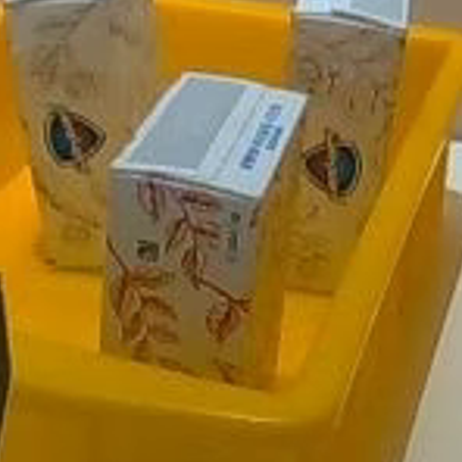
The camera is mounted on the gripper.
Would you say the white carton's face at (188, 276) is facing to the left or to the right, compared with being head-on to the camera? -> left
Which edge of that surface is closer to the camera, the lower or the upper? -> upper
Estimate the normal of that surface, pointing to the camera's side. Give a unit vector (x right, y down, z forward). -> [-0.31, 0.49, -0.82]
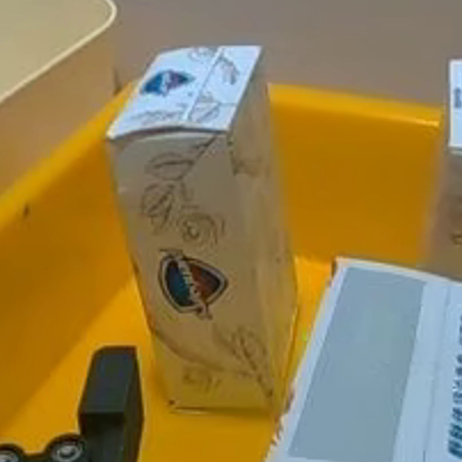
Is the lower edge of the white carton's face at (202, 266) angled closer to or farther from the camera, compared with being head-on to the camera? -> farther
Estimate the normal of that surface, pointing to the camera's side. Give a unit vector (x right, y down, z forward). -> [-0.14, 0.54, -0.83]
